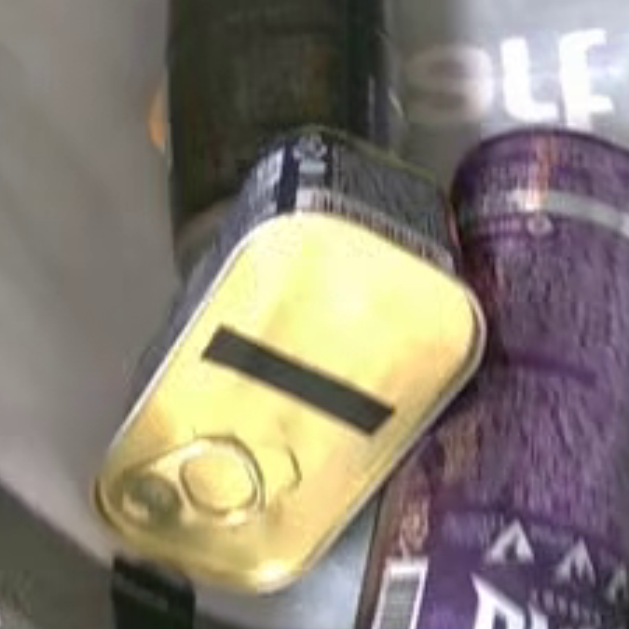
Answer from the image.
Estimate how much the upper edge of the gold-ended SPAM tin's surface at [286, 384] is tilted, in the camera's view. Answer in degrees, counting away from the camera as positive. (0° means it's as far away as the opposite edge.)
-37
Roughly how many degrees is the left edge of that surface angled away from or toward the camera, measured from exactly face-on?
3 deg away
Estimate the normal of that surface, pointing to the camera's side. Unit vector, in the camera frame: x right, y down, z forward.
[-0.03, 0.55, -0.84]
